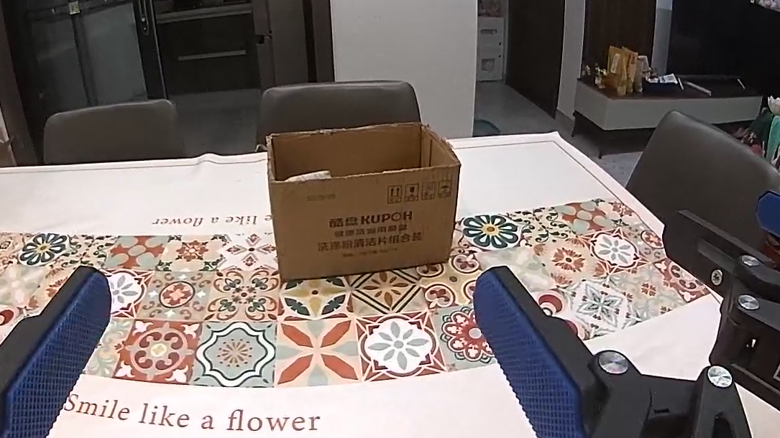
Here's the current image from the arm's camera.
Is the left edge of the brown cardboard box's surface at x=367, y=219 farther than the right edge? no
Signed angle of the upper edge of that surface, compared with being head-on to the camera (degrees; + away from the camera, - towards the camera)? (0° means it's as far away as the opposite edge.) -35
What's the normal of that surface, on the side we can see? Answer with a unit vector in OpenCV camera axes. (0.23, 0.56, -0.80)
